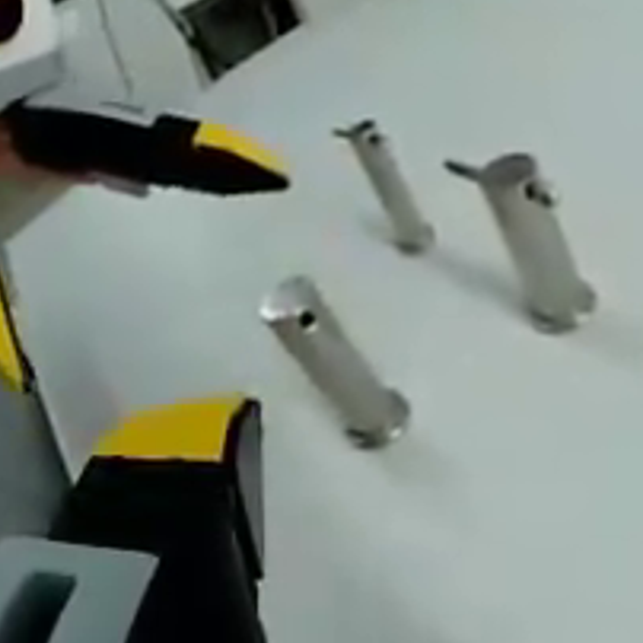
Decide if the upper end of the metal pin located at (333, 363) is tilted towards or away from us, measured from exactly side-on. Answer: towards us
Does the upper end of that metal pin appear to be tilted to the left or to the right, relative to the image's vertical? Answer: to the left
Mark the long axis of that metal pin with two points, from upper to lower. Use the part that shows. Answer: (275, 285) and (395, 439)
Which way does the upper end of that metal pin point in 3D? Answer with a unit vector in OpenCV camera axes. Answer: [-0.47, -0.66, -0.58]
